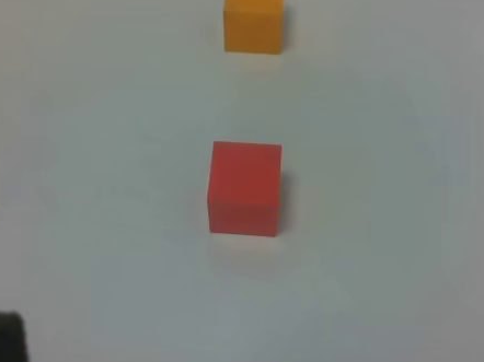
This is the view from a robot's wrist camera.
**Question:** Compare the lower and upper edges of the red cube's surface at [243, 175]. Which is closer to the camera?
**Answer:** lower

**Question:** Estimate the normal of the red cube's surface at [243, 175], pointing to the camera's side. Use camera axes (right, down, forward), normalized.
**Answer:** (0.01, -0.50, -0.87)

